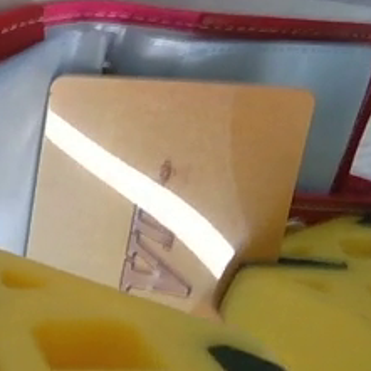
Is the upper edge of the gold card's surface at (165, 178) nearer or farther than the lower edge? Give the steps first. Normal (right, down, forward): [0.47, 0.45, -0.76]
Result: Nearer
